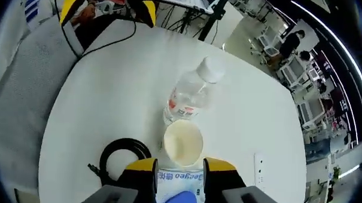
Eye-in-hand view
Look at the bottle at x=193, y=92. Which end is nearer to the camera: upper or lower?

upper

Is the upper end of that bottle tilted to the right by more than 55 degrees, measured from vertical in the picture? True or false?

false

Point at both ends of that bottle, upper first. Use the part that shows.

x=219, y=59 and x=165, y=124

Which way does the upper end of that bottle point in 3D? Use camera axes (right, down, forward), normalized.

(0.44, -0.56, -0.70)

